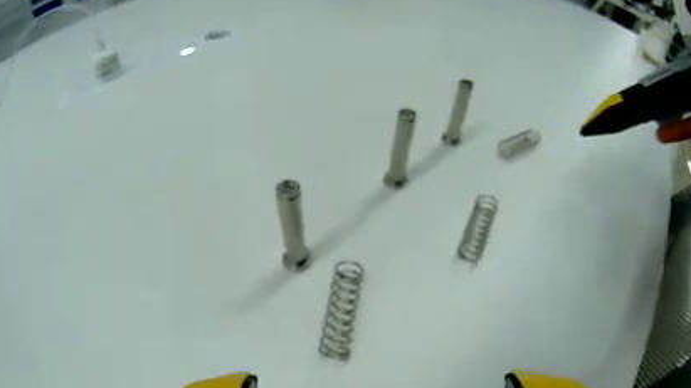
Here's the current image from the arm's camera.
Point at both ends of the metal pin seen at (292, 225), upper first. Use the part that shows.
(286, 180) and (298, 269)
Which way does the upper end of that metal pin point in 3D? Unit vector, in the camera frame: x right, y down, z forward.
[0.02, -0.71, -0.70]
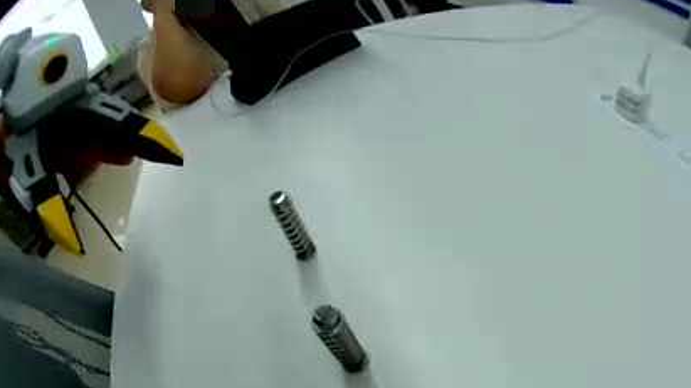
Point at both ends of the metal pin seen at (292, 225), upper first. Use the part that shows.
(275, 191) and (309, 258)
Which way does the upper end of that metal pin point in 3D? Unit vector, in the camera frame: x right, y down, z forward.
[-0.25, -0.74, -0.62]
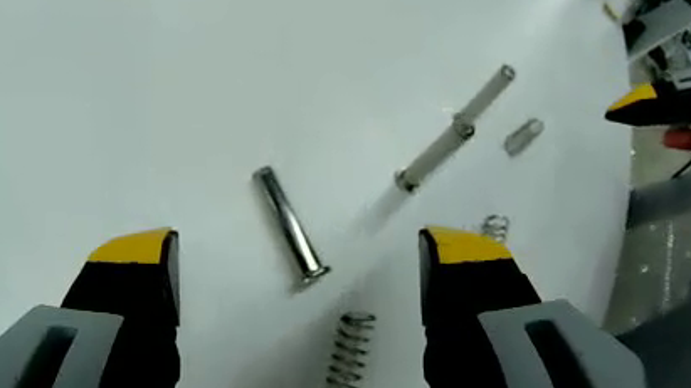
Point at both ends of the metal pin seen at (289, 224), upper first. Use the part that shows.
(263, 167) and (317, 280)
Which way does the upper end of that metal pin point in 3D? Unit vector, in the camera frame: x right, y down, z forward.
[-0.46, -0.87, 0.17]
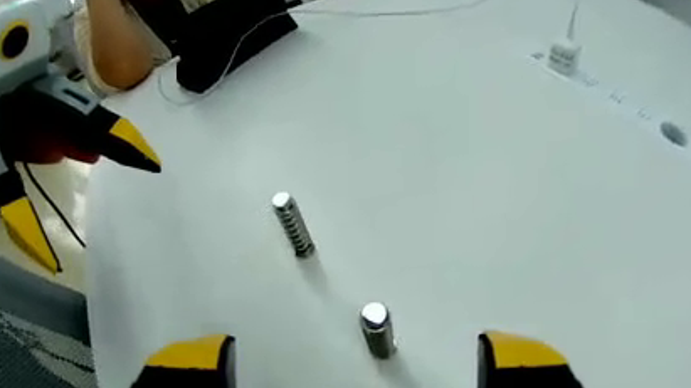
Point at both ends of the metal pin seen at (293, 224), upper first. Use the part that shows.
(278, 192) and (308, 256)
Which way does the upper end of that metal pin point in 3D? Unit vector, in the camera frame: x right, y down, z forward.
[-0.18, -0.68, -0.71]
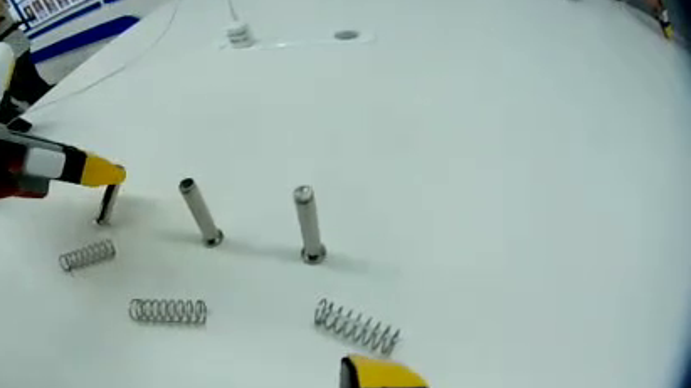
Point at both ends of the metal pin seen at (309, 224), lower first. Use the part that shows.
(314, 263) and (302, 186)
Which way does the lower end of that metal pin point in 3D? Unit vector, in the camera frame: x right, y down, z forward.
[0.05, 0.71, 0.70]
